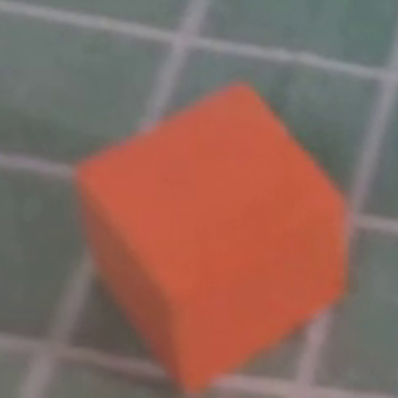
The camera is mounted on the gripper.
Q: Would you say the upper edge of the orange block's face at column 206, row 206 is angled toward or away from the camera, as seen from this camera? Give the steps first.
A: Normal (right, down, forward): (-0.02, -0.53, -0.85)
Result: away
